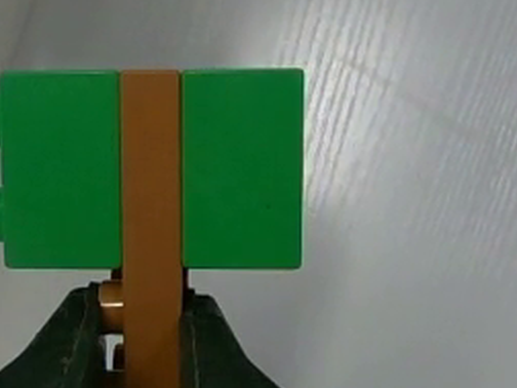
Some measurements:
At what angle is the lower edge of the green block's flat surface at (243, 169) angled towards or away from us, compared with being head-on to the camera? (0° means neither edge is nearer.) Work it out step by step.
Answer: Normal (right, down, forward): (0.07, 0.11, -0.99)
Result: Away from us by 4 degrees.
